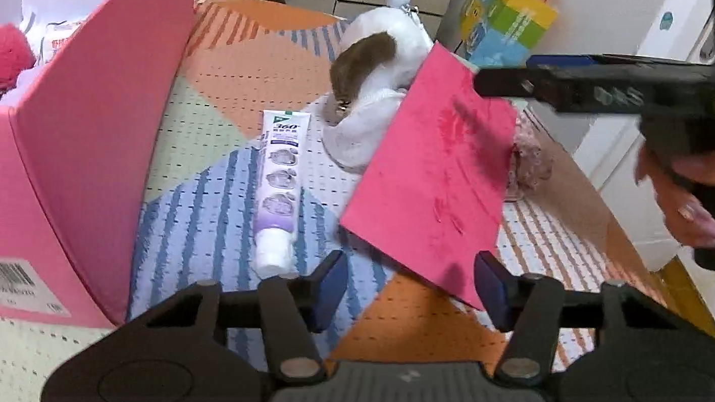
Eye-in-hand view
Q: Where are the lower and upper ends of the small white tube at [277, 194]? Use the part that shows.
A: [270, 279] and [289, 110]
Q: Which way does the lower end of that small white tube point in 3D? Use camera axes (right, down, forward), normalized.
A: (0.07, 0.70, -0.71)
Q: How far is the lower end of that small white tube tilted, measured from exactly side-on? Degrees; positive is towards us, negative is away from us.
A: 49
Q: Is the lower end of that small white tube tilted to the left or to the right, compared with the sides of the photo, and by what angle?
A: to the left by 7 degrees
